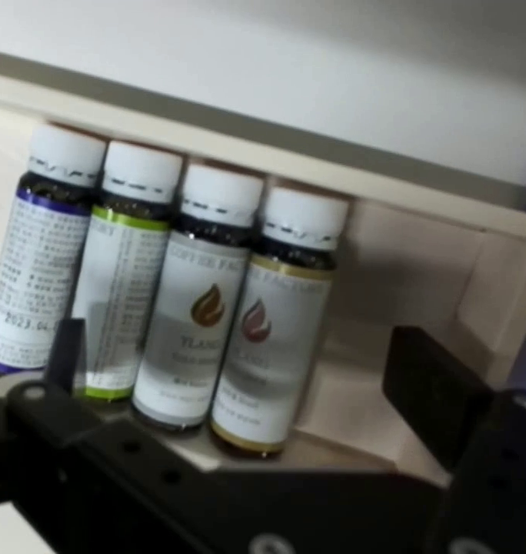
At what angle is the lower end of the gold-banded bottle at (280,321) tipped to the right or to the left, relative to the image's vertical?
15° left
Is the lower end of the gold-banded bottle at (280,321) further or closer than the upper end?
Further
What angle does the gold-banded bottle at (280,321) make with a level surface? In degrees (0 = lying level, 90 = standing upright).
1°
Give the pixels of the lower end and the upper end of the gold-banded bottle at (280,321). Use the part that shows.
(245,450) and (315,192)
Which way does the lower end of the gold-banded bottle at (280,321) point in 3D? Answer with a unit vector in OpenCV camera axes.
[-0.24, 0.95, 0.21]
